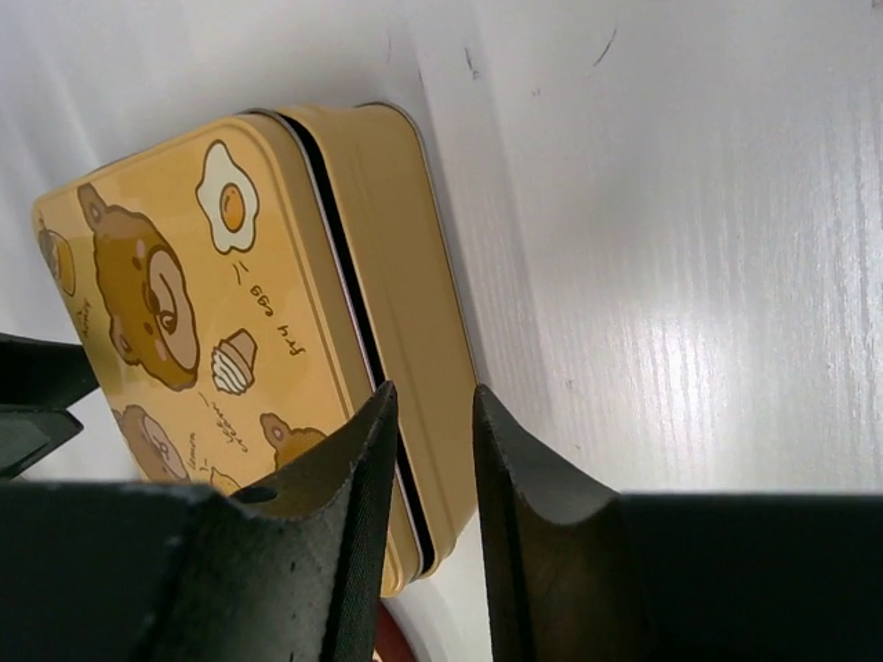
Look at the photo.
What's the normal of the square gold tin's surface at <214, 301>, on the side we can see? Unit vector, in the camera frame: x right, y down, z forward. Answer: [-0.52, 0.35, -0.78]
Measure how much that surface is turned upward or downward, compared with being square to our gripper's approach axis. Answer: Upward by 25°.
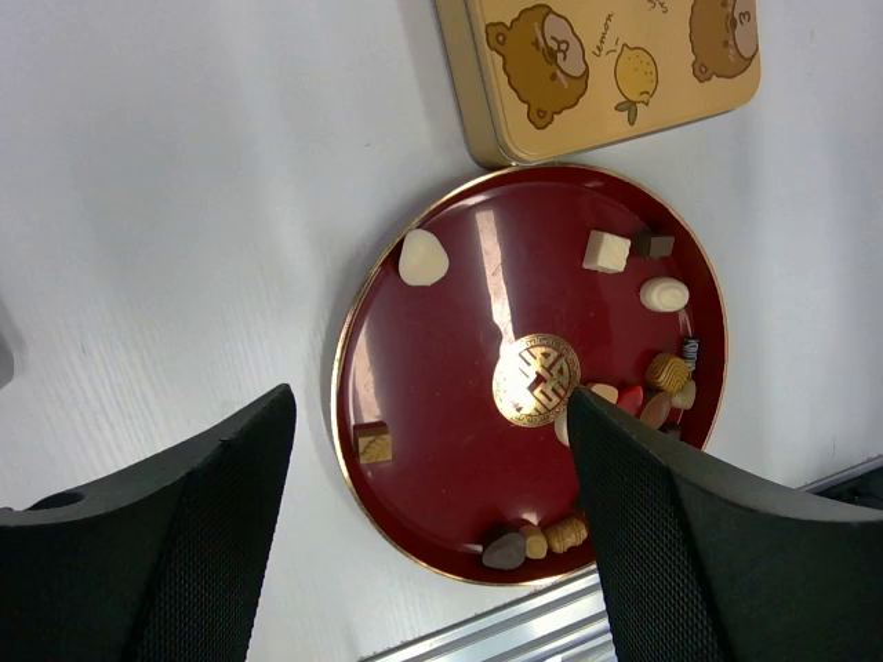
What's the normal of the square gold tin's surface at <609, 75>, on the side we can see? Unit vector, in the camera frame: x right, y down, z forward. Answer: [0.29, 0.19, -0.94]
